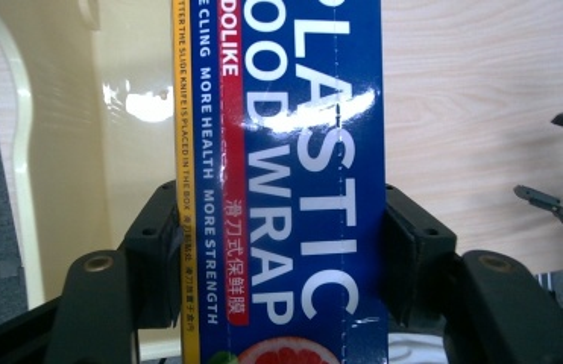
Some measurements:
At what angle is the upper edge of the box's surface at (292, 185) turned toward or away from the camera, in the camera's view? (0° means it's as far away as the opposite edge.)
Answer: 0 degrees
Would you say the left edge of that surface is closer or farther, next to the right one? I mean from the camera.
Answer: Closer
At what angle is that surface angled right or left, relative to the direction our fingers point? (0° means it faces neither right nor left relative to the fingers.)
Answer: Right by 4 degrees
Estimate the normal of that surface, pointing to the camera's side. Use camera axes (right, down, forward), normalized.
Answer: (0.18, -0.01, -0.98)
